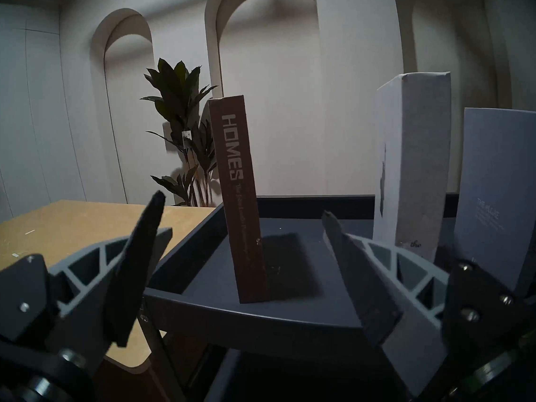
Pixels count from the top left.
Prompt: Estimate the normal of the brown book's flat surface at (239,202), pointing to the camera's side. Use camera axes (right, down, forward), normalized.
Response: [0.13, 0.34, -0.93]

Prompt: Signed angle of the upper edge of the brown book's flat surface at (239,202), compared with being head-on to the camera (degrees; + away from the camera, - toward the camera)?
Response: -21

